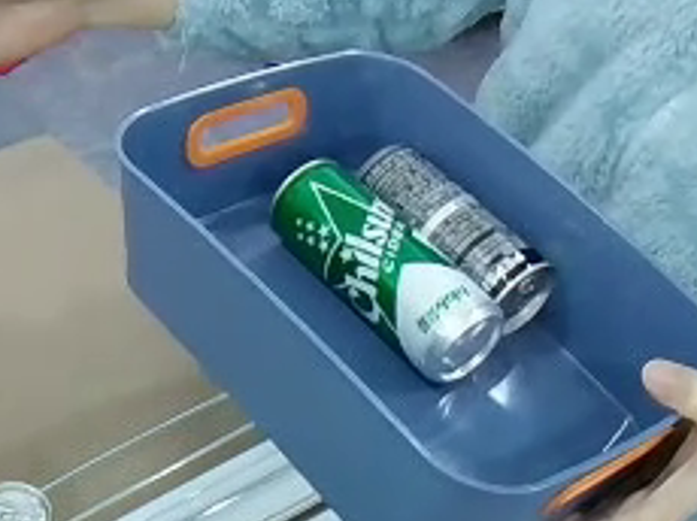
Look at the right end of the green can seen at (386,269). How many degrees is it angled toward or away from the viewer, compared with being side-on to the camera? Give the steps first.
Ends: right (486,358); left (283,184)
Axis, left to right (right, down, forward): x=0.66, y=0.58, z=-0.48
Result: toward the viewer by 27°
